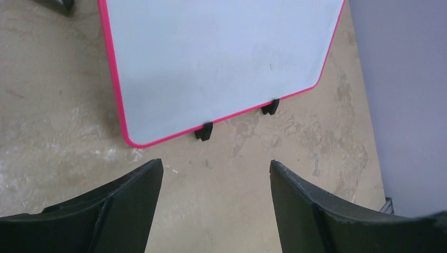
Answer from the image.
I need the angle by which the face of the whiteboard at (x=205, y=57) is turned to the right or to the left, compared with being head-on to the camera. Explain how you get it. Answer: Normal (right, down, forward): [0.64, 0.45, -0.62]
Result: 37° right
